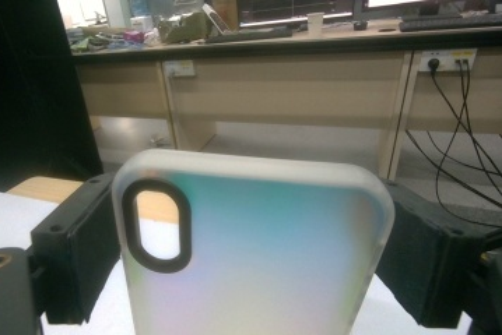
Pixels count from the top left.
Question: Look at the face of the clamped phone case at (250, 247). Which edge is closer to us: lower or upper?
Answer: Upper.

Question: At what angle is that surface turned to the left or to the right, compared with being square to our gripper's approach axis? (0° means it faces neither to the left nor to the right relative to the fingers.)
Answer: 6 deg left.

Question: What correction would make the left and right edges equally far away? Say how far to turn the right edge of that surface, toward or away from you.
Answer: Turn it 1 deg toward me.

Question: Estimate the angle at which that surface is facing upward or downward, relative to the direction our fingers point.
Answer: 7 deg down.

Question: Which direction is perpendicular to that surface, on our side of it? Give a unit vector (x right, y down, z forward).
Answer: (0.02, 0.41, -0.91)

